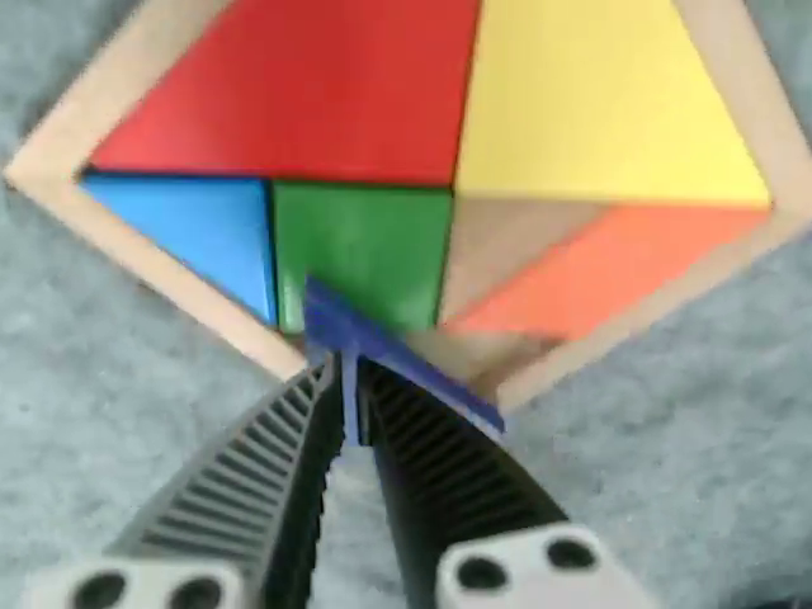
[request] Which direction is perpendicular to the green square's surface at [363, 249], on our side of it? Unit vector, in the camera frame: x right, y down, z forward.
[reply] [0.02, 0.62, -0.78]
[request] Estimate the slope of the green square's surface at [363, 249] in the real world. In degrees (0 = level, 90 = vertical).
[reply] 2 deg.
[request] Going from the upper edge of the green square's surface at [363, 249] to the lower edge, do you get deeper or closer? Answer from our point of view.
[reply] Deeper.
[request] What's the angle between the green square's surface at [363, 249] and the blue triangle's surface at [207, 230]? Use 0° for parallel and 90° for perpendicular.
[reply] 1 deg.
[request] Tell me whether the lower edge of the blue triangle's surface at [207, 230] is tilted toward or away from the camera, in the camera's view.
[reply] Away.
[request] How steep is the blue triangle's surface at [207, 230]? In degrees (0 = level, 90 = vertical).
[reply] 2 deg.
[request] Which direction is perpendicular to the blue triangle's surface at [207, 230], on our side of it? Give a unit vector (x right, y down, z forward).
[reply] [0.02, 0.62, -0.78]
